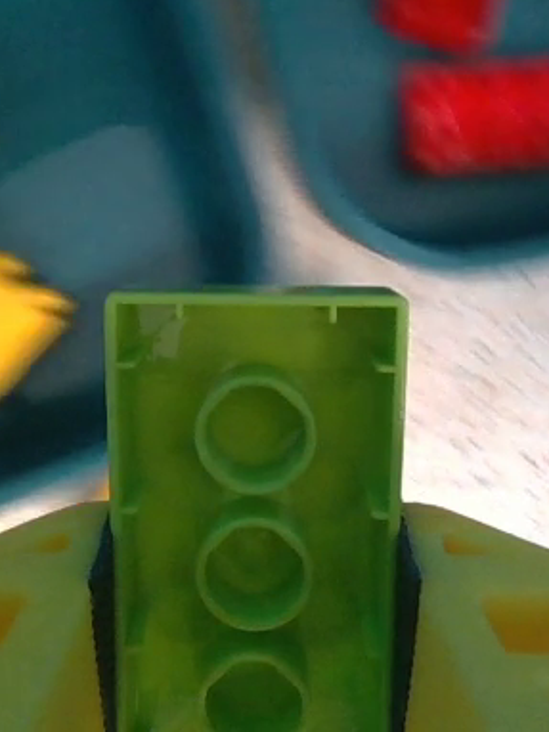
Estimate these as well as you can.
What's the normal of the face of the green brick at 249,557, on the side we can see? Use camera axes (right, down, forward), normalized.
[-0.01, 0.16, -0.99]
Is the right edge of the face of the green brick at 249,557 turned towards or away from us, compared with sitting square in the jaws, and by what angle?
Towards us by 2°.
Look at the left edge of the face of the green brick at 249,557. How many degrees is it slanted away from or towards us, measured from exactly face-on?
Away from us by 3°.
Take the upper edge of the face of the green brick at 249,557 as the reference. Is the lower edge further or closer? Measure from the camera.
Further.
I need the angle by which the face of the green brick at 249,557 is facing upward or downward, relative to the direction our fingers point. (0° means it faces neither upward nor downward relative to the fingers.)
Upward by 25°.
